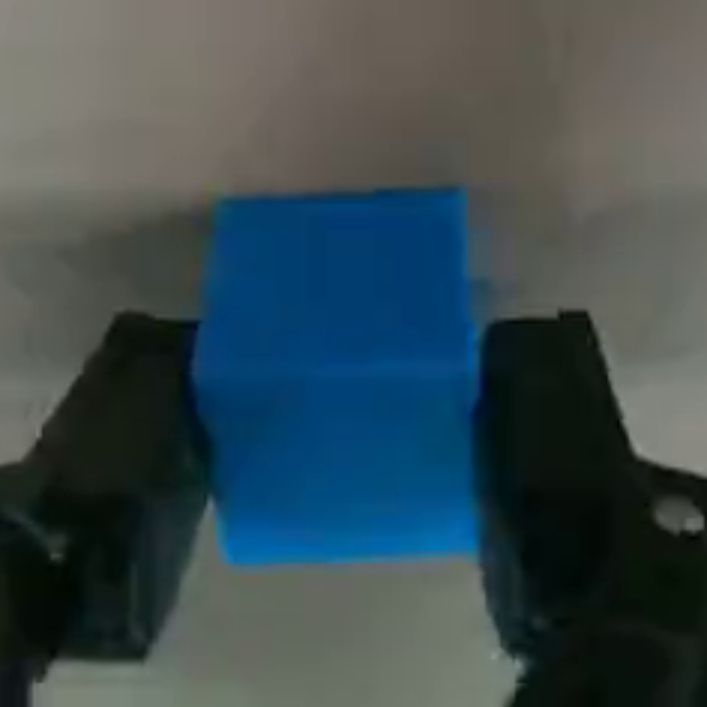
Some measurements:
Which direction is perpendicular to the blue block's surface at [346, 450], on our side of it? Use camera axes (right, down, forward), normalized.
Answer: (-0.05, 0.66, -0.75)
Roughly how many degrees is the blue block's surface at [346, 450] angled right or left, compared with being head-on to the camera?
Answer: 5 deg left
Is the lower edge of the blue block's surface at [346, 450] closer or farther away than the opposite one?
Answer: Farther away
